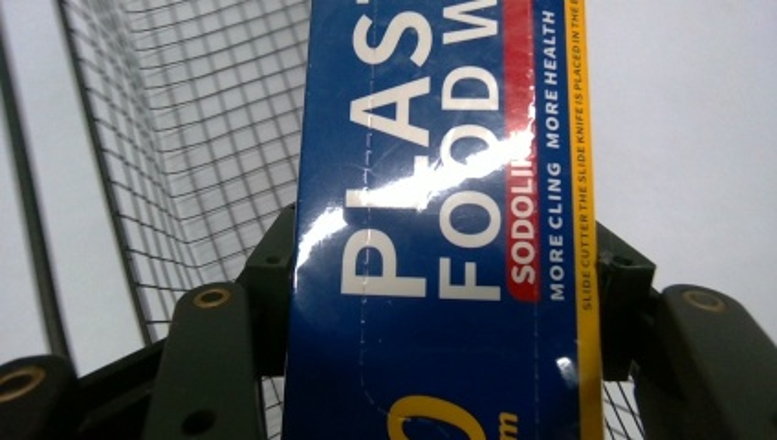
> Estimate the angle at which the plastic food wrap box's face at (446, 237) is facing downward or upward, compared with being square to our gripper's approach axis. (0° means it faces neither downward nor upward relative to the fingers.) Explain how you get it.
Normal (right, down, forward): (-0.10, -0.15, -0.98)
Fingers: (0.00, -0.30, 0.95)
Result: upward by 26°
